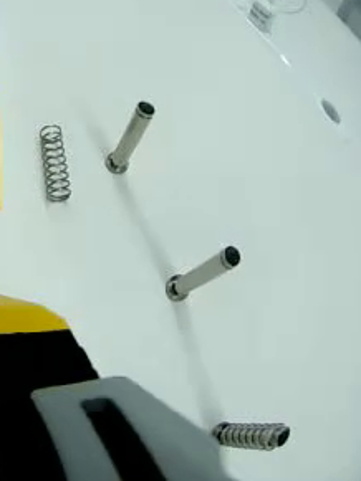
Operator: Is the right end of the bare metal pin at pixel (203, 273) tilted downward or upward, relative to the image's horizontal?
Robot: upward
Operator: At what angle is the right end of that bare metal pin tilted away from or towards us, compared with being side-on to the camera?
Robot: 53 degrees towards us
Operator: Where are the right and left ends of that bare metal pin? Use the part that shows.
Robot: (239, 251) and (166, 293)
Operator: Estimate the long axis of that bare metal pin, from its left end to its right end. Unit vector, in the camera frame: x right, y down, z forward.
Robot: (0.49, -0.36, -0.79)
